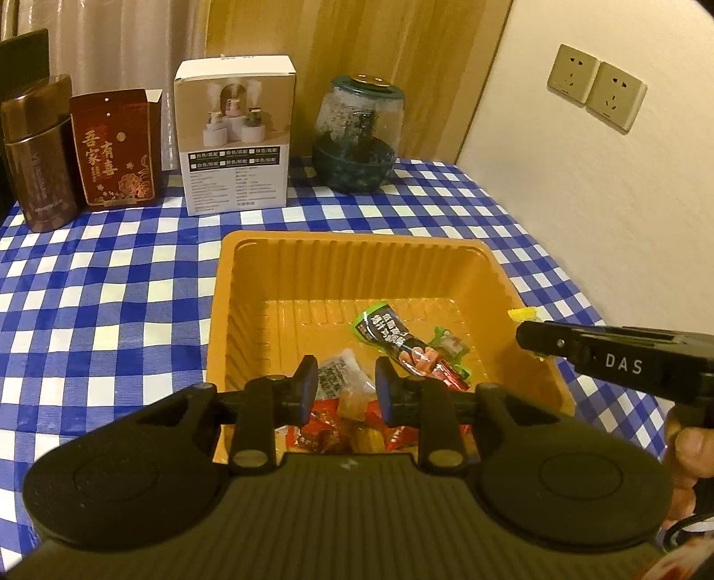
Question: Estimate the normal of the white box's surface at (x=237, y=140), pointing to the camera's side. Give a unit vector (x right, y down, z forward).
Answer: (0.30, 0.74, -0.60)

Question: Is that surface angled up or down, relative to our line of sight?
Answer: down

